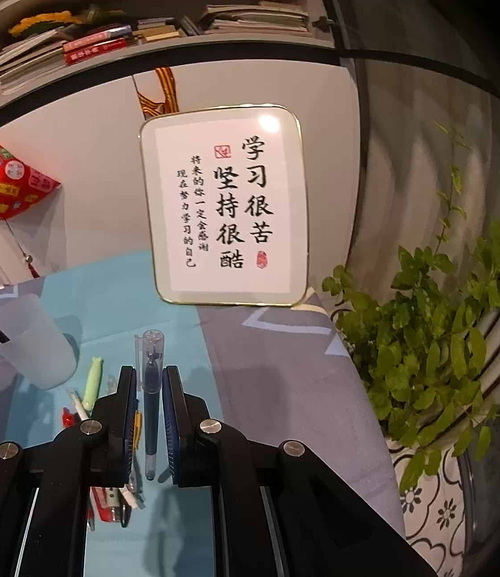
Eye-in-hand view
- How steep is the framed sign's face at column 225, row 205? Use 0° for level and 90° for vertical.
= 65°
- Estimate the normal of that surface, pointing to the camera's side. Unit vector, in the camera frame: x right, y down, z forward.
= [-0.01, 0.30, -0.96]
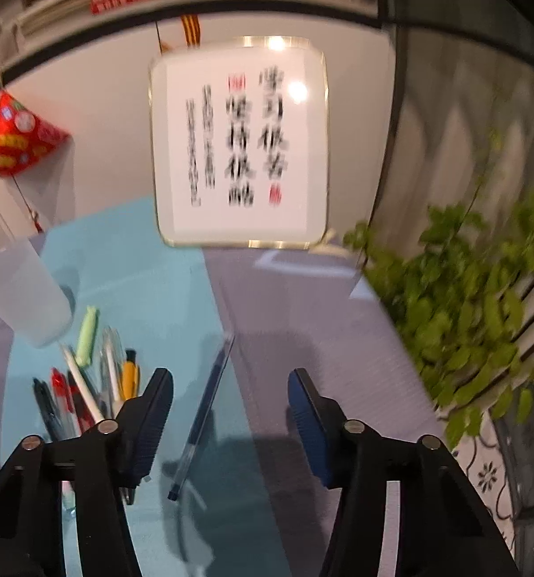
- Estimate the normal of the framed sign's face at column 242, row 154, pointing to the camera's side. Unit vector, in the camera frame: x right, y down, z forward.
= [-0.03, 0.40, -0.91]
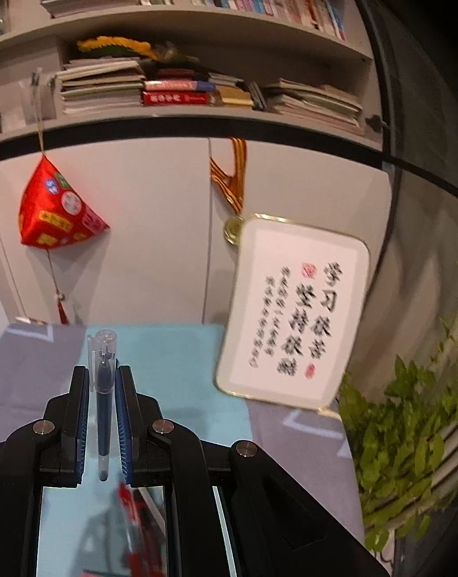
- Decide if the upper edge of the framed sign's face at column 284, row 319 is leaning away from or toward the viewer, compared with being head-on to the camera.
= toward
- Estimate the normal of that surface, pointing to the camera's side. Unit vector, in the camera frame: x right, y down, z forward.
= [-0.03, 0.11, -0.99]
